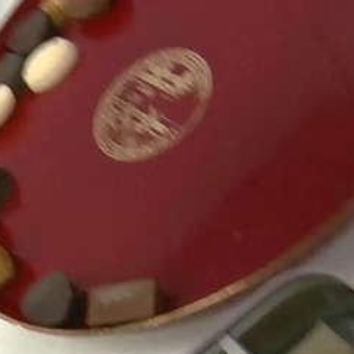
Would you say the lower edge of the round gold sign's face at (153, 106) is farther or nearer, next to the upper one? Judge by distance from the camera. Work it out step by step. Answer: Normal (right, down, forward): (-0.44, -0.48, -0.76)
Result: nearer
